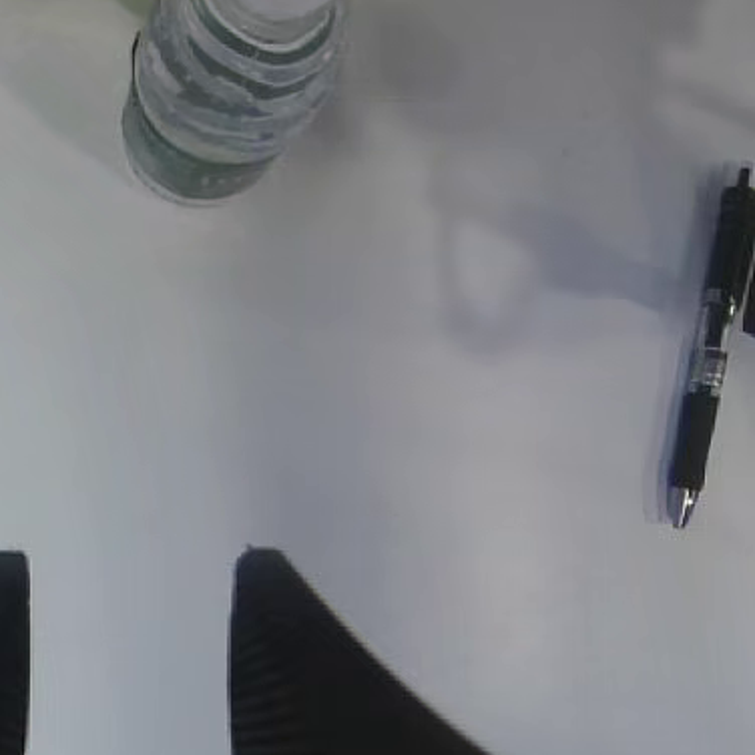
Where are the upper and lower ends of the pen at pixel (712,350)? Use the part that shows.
(749,167) and (675,526)

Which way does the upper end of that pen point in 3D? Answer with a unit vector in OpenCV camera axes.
x=0.21, y=-0.98, z=0.07

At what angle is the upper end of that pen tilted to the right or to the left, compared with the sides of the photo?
12° right

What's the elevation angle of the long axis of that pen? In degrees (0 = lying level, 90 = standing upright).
1°

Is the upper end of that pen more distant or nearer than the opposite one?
more distant

